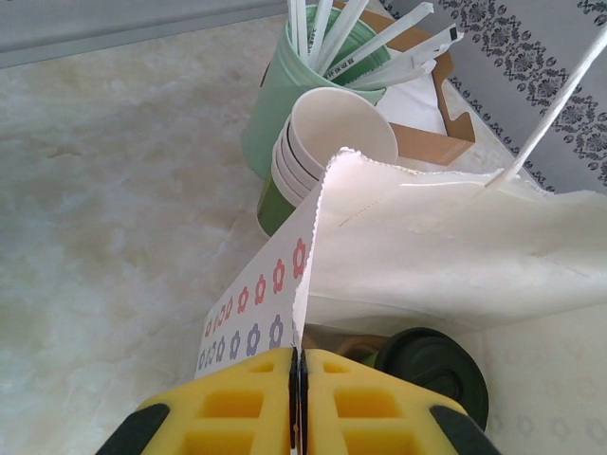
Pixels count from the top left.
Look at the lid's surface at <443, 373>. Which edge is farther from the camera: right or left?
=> right
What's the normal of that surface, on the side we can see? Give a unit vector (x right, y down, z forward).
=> x=0.29, y=-0.41, z=-0.86
